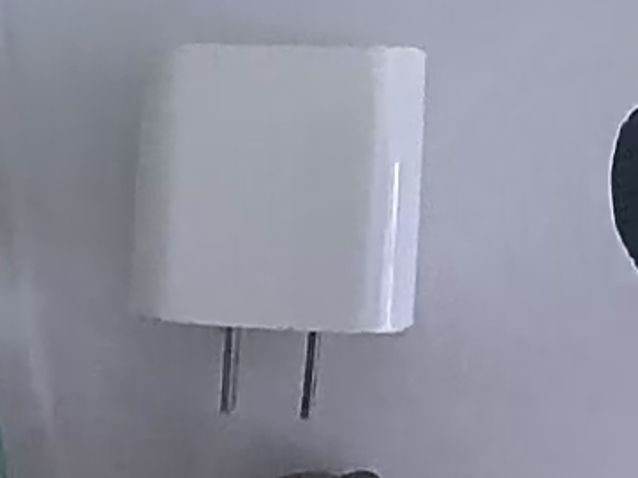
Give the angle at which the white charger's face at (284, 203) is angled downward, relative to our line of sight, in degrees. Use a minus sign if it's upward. 2
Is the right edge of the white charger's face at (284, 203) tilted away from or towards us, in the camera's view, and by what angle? towards by 6 degrees
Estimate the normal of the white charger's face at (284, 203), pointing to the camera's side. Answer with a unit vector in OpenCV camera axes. x=-0.08, y=0.07, z=-0.99
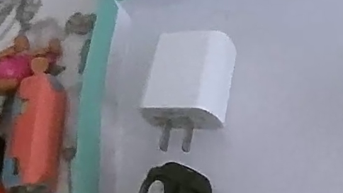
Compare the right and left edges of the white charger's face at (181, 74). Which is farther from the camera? left
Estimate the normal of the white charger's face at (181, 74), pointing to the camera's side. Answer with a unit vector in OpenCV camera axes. x=-0.40, y=-0.42, z=-0.81
